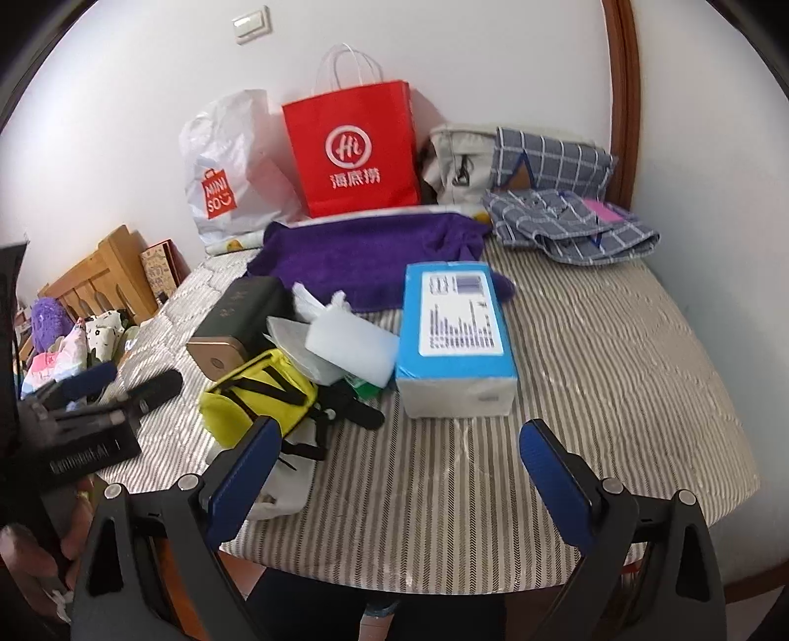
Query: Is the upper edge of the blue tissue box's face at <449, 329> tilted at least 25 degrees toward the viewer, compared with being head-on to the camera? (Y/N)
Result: N
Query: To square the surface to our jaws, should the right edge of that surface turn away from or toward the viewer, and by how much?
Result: turn it away from the viewer by 6 degrees
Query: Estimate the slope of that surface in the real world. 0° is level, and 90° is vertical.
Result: 0 degrees
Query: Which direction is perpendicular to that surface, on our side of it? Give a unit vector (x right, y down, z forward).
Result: [-0.12, -0.74, -0.66]
